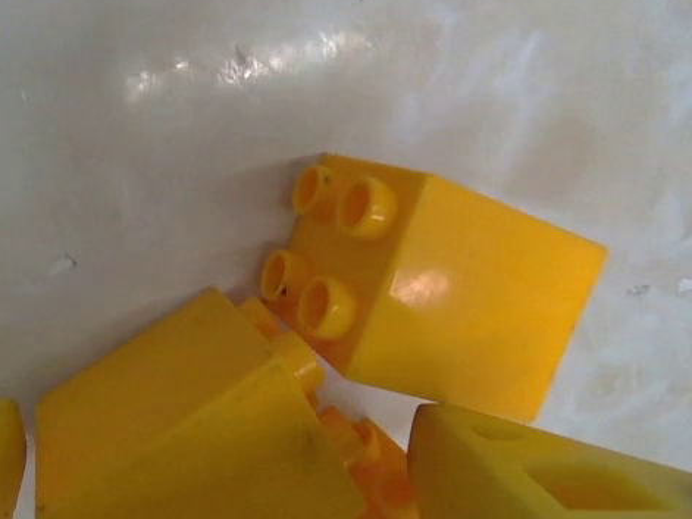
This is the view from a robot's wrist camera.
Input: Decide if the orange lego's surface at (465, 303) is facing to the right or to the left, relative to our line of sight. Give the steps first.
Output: Normal (right, down, forward): [0.46, 0.26, -0.85]
Result: right
